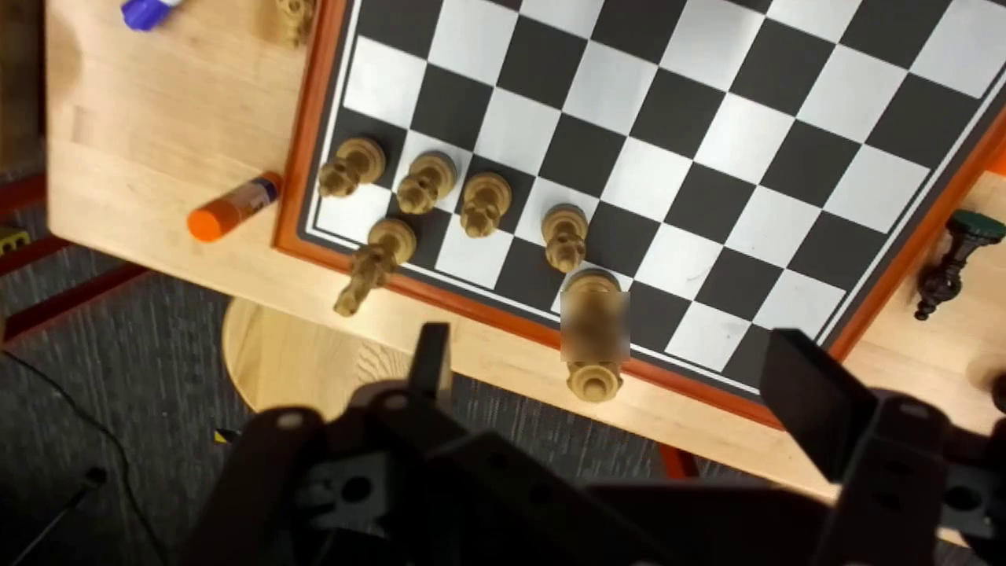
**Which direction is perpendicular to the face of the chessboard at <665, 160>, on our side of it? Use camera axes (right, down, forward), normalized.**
x=-0.11, y=0.39, z=-0.91

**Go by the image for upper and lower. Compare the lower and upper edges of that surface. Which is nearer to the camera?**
The upper edge

